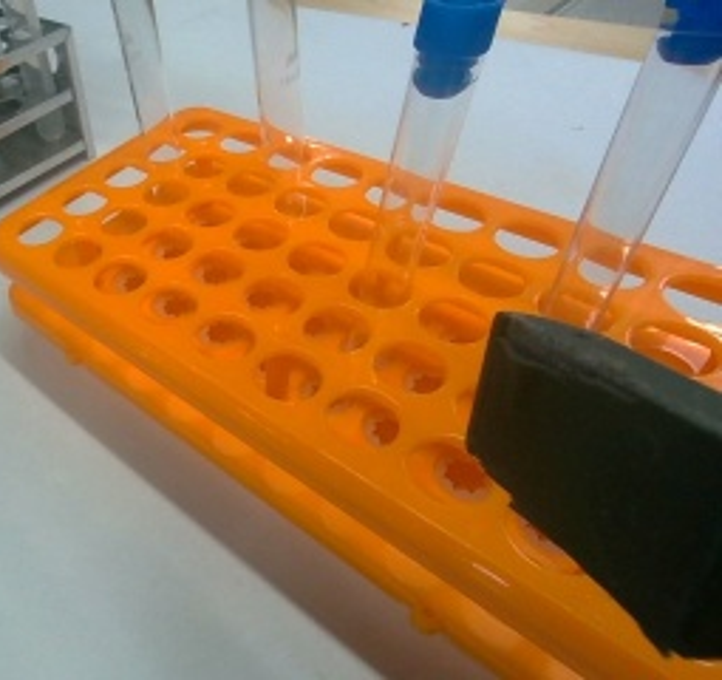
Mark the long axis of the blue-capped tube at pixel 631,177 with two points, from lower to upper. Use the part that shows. 572,323 and 708,0
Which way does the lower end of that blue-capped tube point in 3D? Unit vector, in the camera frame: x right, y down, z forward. x=-0.11, y=0.79, z=0.61
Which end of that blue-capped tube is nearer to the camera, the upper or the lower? the upper end
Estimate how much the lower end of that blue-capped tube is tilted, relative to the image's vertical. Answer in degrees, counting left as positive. 23
